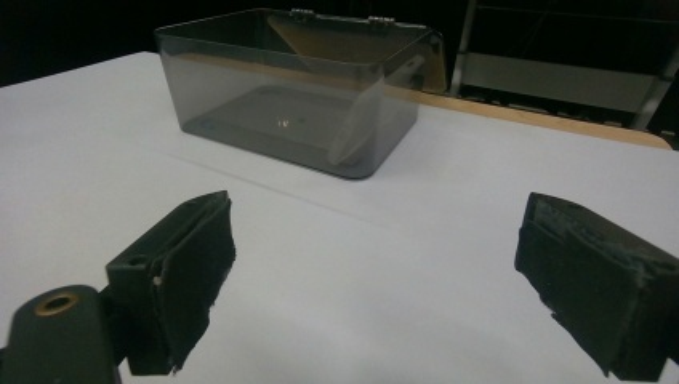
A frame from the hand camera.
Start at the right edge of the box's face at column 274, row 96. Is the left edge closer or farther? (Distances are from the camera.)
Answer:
farther
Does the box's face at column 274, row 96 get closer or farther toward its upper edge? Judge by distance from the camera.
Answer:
closer
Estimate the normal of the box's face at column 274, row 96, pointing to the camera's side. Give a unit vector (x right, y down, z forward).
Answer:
(-0.45, 0.53, -0.72)
